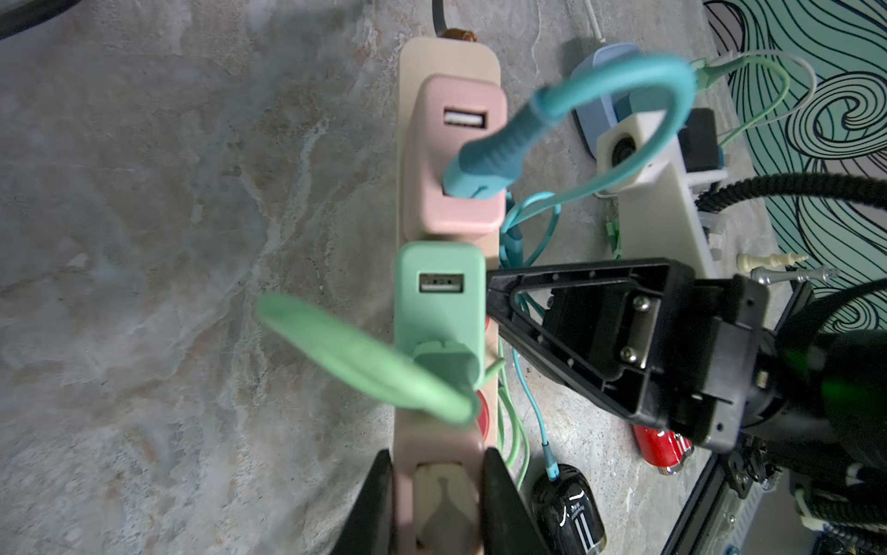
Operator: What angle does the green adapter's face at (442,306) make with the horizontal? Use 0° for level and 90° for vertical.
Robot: 23°
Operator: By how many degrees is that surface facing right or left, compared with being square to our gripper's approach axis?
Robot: right by 4°
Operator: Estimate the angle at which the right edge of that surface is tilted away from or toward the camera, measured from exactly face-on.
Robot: away by 4°
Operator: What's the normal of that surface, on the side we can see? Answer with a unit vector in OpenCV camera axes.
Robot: x=0.07, y=-0.05, z=-1.00
